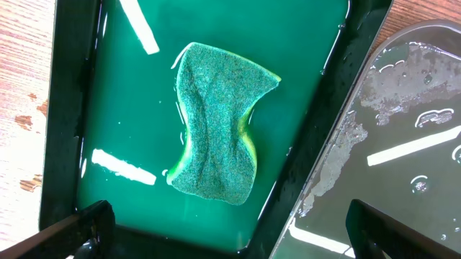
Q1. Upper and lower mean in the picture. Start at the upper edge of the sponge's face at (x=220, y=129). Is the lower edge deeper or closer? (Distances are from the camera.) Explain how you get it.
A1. Normal (right, down, forward): x=0.00, y=0.30, z=-0.95
Result: Deeper

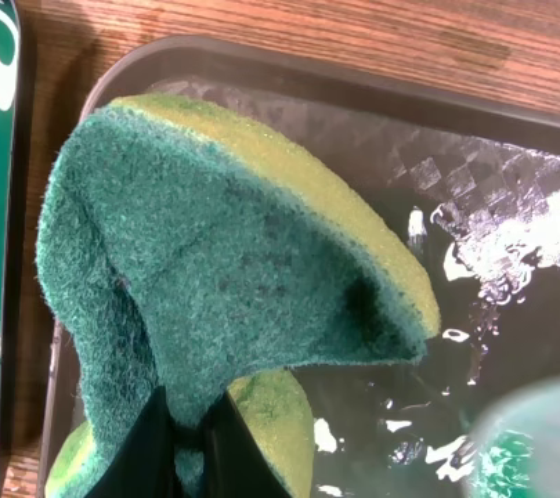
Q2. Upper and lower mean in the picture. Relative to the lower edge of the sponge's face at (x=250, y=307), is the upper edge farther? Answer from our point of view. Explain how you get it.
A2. Normal (right, down, forward): x=0.03, y=0.28, z=-0.96
Result: No

